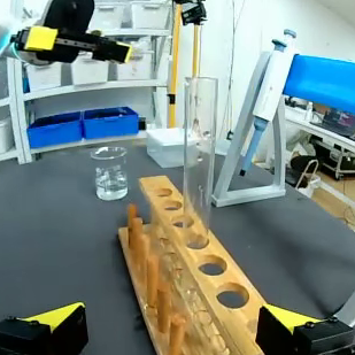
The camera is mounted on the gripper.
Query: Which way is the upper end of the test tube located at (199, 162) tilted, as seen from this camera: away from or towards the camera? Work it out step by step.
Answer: Ends: upper (202, 77); lower (194, 248)
Axis, lower to upper (right, down, forward): (0.01, -0.92, -0.39)
Result: towards the camera
